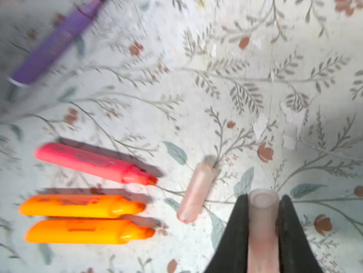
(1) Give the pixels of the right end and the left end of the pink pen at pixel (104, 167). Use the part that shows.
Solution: (156, 182) and (38, 147)
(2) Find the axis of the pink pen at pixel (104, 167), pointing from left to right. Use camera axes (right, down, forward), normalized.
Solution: (0.81, 0.21, -0.54)
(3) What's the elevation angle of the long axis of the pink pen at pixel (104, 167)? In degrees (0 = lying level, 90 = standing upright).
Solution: 1°
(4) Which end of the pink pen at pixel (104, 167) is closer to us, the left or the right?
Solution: Right
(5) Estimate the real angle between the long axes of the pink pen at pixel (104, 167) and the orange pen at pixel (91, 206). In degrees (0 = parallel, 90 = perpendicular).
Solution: 13°
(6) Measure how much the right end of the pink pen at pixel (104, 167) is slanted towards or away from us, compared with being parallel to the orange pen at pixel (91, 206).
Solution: Away by 3°
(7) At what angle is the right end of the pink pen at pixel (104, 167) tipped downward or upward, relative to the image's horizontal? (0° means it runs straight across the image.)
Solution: Down by 17°
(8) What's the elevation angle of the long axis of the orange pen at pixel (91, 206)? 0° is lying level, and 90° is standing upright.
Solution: 2°
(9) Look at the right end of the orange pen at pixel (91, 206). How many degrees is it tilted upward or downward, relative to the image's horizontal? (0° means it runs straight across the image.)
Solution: Down by 1°
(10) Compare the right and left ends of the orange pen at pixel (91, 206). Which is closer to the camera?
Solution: Right
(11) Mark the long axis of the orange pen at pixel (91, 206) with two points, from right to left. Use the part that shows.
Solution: (144, 207) and (20, 205)
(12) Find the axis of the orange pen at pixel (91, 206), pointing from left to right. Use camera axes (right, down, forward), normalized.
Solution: (0.83, -0.01, -0.55)
